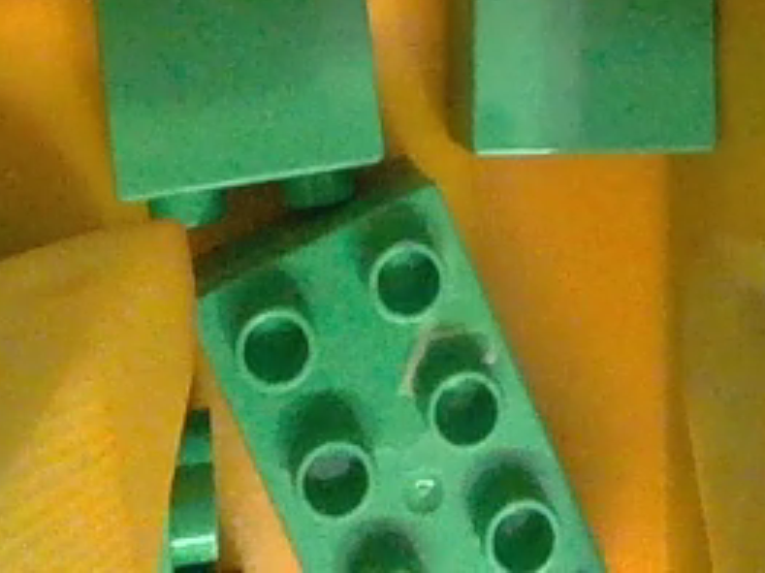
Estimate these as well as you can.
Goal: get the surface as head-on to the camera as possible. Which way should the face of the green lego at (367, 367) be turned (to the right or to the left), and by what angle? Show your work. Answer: Normal (right, down, forward): x=0.15, y=0.26, z=-0.95
Result: turn it 9 degrees left
